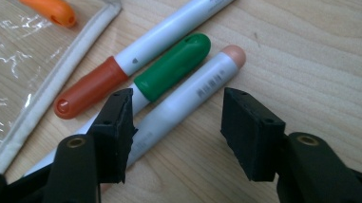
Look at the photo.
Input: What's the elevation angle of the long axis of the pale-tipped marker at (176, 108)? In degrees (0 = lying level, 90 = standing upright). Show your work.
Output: Ends: left (121, 158); right (231, 58)
Axis, right to left (right, down, forward): x=-0.73, y=0.68, z=-0.05
Up: x=-0.07, y=-0.16, z=-0.99
Result: 0°
